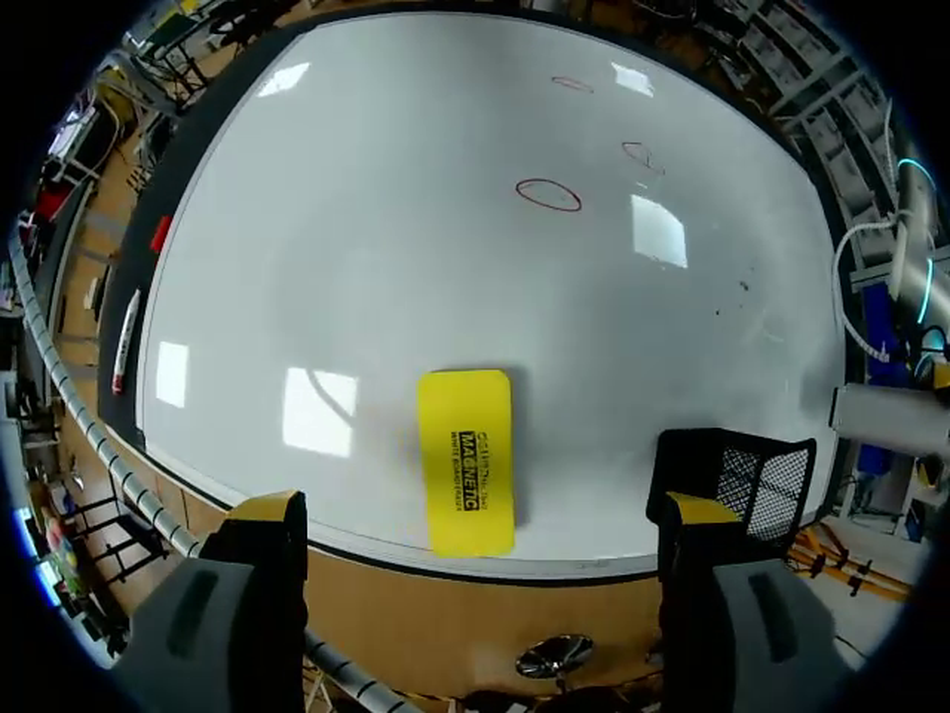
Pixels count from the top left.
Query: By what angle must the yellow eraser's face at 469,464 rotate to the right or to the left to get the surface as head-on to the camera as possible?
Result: turn it 1 degree left
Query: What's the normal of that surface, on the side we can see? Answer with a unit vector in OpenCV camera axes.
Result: x=0.03, y=-0.07, z=-1.00
